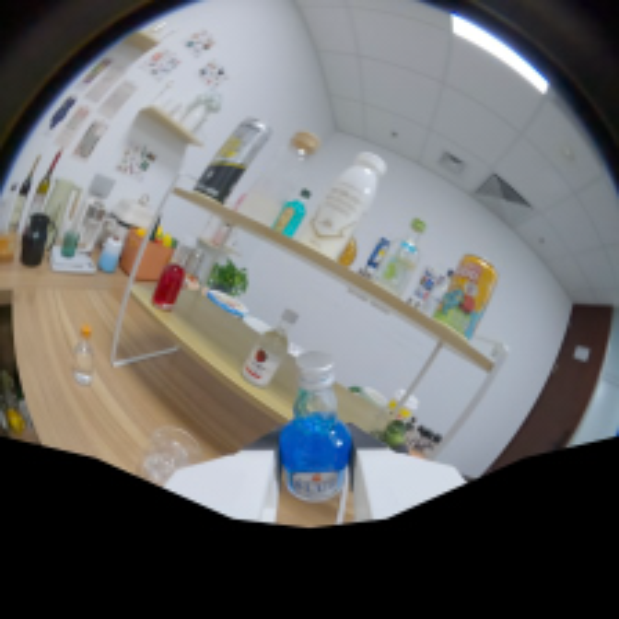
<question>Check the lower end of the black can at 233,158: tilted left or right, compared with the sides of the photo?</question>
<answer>Left.</answer>
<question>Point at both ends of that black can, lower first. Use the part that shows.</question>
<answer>209,196 and 261,123</answer>
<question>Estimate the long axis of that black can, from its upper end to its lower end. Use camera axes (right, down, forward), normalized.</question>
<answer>(-0.50, 0.86, 0.14)</answer>
